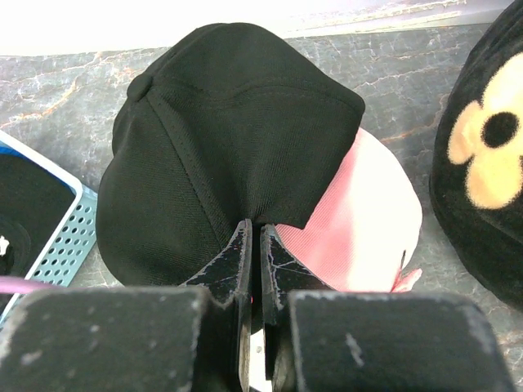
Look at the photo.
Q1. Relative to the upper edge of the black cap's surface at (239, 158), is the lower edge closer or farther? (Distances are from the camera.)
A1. Closer

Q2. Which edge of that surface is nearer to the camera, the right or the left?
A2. The right edge

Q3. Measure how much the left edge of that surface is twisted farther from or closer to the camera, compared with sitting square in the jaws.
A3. Farther from the camera by 6°

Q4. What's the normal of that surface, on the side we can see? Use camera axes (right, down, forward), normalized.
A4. x=-0.09, y=-0.28, z=-0.95

